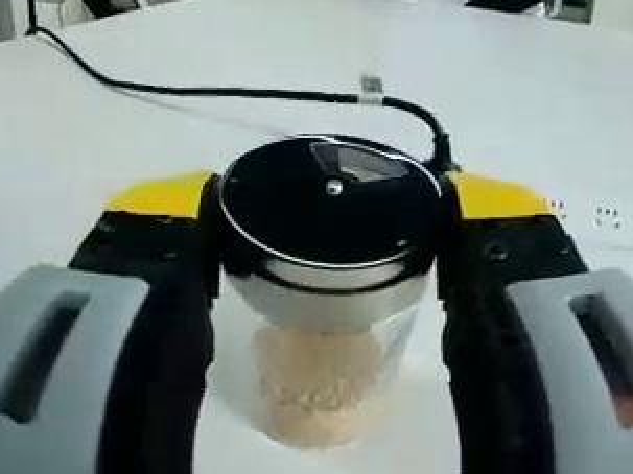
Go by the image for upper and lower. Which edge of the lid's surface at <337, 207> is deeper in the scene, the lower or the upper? upper
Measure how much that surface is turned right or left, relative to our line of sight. 3 deg right
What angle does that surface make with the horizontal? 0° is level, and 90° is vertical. 2 deg
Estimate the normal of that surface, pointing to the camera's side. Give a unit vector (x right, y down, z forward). [0.02, -0.70, -0.71]
